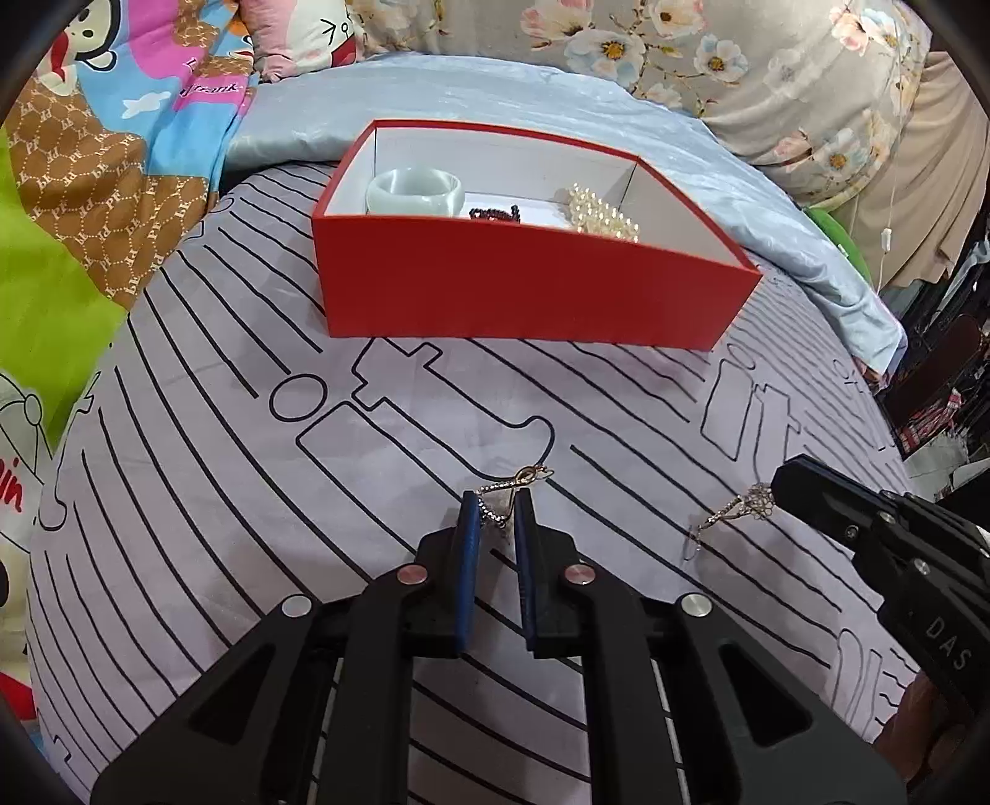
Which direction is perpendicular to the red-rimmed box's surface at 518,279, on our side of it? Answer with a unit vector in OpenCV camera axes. x=0.12, y=0.83, z=-0.54
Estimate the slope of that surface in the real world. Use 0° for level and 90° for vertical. 90 deg
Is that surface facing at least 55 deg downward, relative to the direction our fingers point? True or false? False
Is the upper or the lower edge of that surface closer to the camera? Upper
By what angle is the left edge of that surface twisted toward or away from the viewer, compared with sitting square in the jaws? 7 deg toward
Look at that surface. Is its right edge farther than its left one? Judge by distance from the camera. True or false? True
